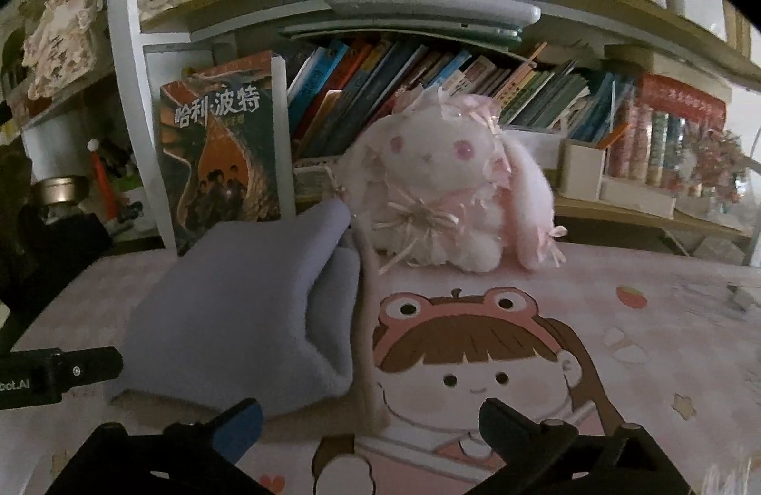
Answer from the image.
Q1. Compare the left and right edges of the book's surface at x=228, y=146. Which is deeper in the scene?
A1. left

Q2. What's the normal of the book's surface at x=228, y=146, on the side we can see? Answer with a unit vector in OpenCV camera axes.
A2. (-0.23, 0.27, -0.94)

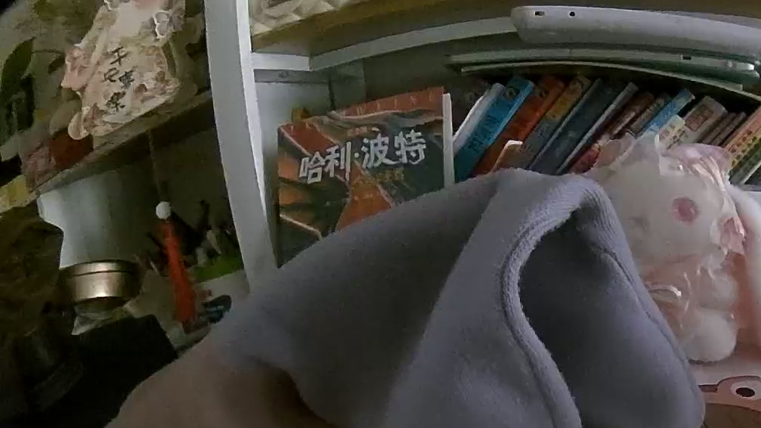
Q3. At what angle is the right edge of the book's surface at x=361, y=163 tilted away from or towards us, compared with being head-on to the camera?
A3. towards by 30 degrees

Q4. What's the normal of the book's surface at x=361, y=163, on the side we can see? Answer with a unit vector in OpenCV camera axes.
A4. (-0.46, -0.05, -0.89)

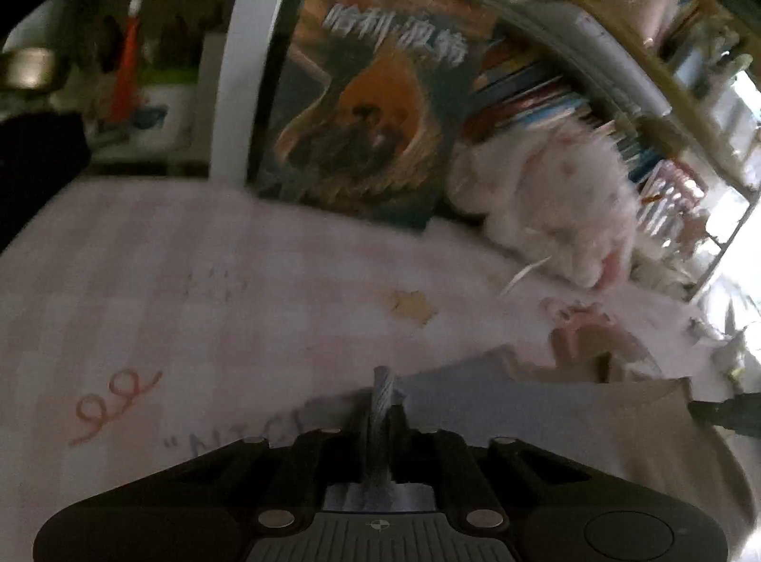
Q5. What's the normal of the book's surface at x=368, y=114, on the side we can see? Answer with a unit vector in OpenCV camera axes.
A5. (0.04, 0.42, -0.91)

